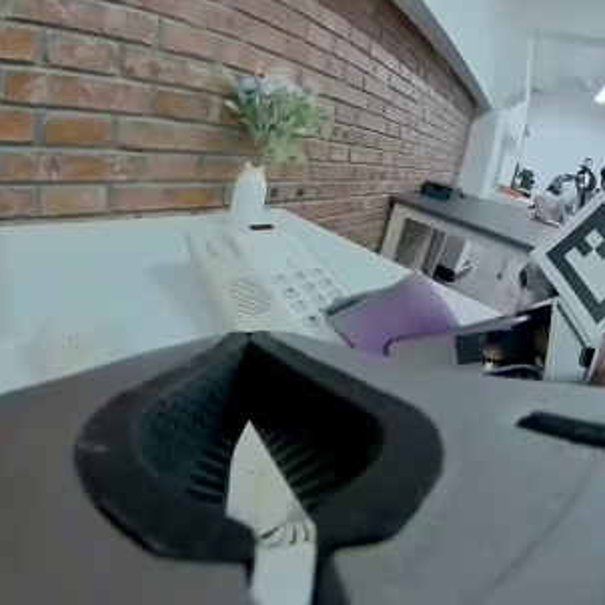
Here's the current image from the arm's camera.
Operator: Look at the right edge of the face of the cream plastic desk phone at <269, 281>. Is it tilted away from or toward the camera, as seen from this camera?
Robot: away
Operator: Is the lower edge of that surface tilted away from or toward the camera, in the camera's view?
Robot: toward
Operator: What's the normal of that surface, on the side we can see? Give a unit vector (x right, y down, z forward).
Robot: (0.36, -0.67, -0.65)
